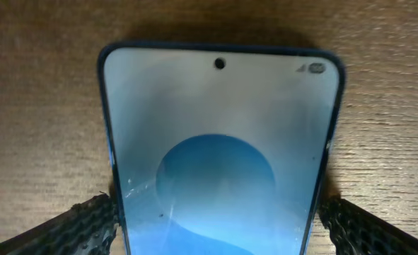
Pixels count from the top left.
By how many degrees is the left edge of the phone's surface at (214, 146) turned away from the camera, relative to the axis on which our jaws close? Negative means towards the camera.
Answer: 1
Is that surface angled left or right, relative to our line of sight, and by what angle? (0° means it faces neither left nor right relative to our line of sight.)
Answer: Left by 4 degrees
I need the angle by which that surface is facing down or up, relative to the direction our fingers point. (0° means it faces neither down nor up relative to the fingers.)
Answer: Up by 5 degrees
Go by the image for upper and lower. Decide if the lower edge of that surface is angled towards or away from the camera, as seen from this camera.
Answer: Away from the camera
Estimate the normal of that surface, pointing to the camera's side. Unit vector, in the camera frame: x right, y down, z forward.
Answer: (-0.09, 0.36, -0.93)
